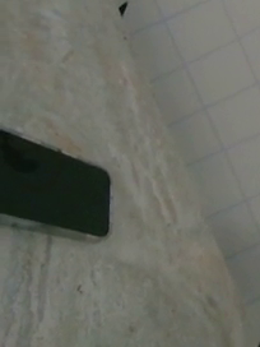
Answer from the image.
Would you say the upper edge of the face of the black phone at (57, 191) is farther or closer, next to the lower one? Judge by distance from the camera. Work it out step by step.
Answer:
Normal (right, down, forward): (0.76, -0.33, -0.56)
Result: Farther
